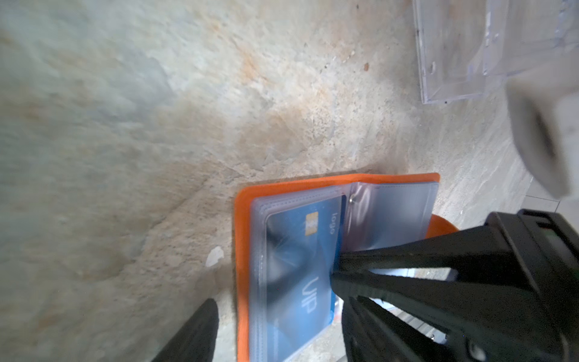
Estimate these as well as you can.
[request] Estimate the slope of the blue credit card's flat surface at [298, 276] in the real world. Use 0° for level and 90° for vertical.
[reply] 2 degrees
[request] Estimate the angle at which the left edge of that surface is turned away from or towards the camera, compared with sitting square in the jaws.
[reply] towards the camera by 33 degrees
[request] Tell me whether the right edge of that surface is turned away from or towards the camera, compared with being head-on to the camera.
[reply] away from the camera
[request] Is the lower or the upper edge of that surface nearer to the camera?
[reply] the upper edge
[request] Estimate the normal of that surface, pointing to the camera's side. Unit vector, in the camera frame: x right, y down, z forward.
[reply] [0.59, 0.20, -0.78]
